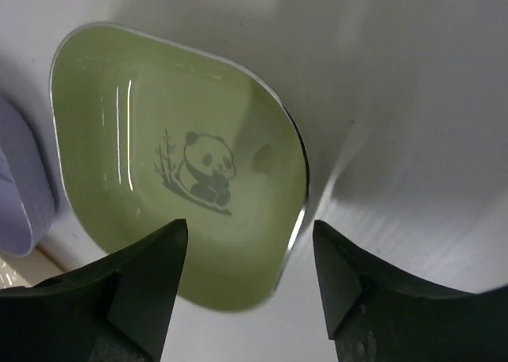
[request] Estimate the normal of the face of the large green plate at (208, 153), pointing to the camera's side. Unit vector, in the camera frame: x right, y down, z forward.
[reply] x=-0.41, y=0.42, z=-0.81
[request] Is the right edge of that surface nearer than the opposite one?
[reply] Yes.
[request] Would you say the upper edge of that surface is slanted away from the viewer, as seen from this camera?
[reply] No.
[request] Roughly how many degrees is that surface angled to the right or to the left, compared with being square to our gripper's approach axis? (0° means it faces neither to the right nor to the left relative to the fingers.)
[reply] Left by 24 degrees.
